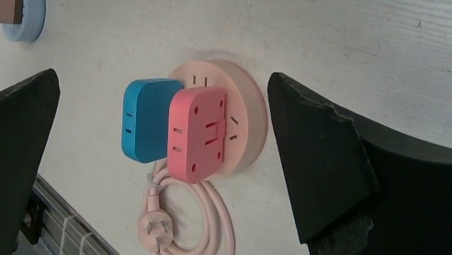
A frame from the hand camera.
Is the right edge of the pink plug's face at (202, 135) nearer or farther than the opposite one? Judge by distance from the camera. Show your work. Normal (right, down, forward): x=0.87, y=0.17, z=-0.47
Result: farther
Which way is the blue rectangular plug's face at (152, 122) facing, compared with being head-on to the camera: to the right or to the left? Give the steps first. Normal (right, down, forward): x=0.77, y=0.19, z=-0.60
Result: right
